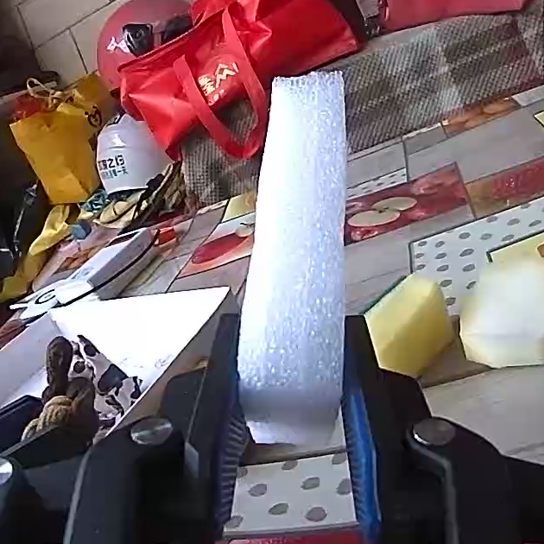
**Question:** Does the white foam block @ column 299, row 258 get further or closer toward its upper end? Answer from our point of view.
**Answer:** Further

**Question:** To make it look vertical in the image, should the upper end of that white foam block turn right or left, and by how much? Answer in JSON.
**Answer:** {"turn": "left", "degrees": 5}

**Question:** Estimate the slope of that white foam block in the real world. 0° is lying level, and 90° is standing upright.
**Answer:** 30 degrees

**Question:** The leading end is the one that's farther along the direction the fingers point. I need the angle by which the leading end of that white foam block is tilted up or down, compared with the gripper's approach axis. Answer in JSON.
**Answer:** {"direction": "up", "degrees": 38}

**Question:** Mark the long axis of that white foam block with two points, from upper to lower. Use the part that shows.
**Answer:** column 315, row 70 and column 282, row 445

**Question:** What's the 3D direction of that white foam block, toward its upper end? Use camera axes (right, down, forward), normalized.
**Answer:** [0.10, -0.87, 0.48]

